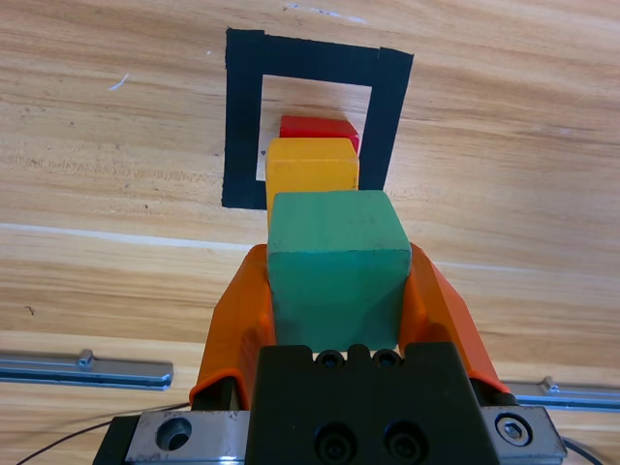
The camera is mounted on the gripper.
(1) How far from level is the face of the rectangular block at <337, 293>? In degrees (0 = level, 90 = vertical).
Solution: 3 deg
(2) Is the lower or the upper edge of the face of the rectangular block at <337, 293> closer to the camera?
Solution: upper
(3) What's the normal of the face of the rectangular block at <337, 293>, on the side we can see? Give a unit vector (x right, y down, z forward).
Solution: [0.02, 0.48, -0.88]
